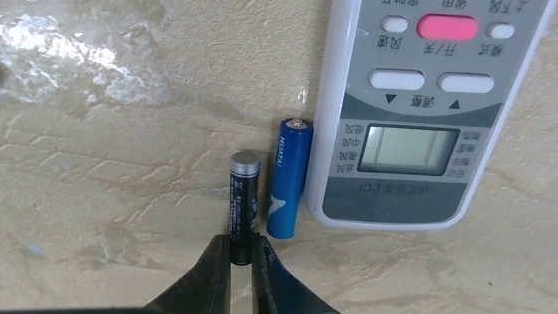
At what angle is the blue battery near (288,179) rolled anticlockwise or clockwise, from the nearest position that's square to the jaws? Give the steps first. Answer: Ends: upper (298,119); lower (279,238)
Axis, lower to upper (right, down, forward): (0.12, -0.90, -0.42)
Fingers: (-0.05, -0.70, 0.71)
Result: clockwise by 5°
